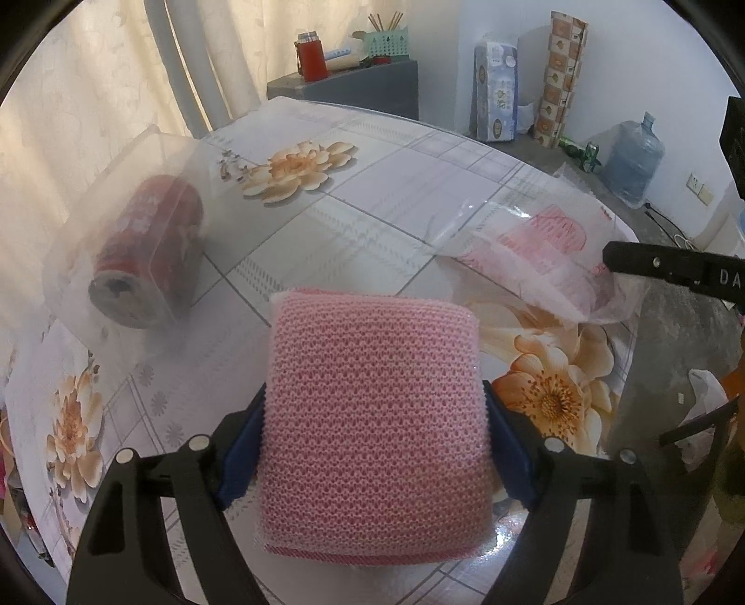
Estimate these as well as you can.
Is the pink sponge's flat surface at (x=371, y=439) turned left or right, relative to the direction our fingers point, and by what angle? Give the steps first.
Normal (right, down, forward): x=0.00, y=-0.43, z=-0.90
Fingers: x=-0.01, y=-0.23, z=0.97
Result: Left by 1 degree
